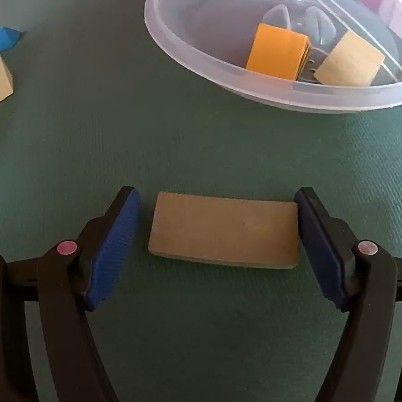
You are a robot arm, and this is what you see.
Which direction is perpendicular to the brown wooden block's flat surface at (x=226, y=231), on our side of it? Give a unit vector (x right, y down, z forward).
[-0.13, -0.32, -0.94]
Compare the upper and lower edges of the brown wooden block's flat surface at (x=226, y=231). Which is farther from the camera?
upper
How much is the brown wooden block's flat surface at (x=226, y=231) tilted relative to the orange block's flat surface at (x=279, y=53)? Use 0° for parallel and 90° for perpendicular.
41 deg
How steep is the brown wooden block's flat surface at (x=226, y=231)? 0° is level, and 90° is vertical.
3 deg
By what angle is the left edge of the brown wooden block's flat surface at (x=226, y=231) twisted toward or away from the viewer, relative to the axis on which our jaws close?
5 deg away
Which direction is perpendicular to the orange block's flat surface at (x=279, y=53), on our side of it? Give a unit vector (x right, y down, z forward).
[-0.43, 0.32, -0.85]
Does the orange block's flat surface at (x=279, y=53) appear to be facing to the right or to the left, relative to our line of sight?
left
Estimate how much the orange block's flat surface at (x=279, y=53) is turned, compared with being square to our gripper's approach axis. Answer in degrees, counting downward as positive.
-11
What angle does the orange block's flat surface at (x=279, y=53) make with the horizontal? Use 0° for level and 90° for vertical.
45 deg
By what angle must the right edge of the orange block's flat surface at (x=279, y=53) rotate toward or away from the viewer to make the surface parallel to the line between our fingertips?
turn it 23 deg away from the viewer
